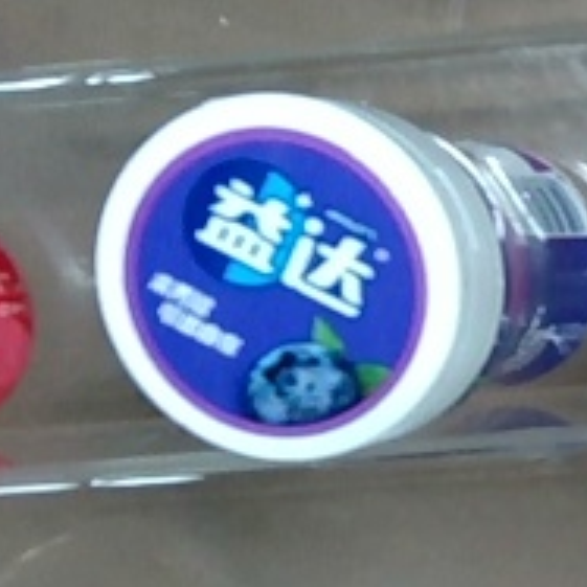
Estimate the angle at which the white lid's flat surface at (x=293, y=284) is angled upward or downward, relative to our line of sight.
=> 3 degrees down
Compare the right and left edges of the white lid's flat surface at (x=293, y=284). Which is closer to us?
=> right
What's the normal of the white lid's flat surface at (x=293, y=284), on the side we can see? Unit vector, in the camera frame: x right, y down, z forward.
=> [-0.49, 0.04, -0.87]
